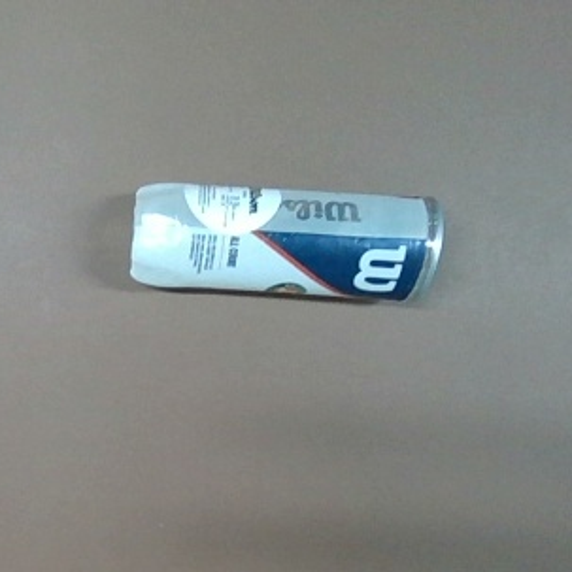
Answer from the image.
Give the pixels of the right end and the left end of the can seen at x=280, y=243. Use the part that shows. x=440, y=251 and x=133, y=235
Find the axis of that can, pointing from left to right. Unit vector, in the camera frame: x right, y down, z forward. (0.98, 0.08, 0.20)
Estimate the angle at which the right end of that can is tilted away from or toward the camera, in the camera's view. 11° away
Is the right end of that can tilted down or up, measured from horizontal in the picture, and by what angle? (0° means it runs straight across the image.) 3° down
